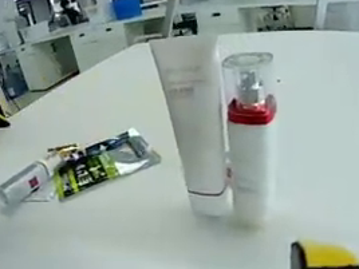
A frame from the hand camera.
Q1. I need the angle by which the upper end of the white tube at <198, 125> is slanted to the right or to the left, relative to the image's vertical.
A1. To the left by 9°

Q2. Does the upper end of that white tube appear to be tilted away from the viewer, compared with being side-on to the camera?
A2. No

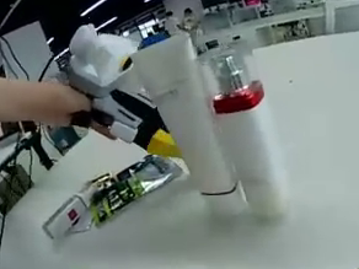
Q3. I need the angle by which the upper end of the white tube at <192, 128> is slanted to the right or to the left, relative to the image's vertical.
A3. To the left by 22°

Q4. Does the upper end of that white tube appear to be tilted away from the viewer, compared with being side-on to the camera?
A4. No

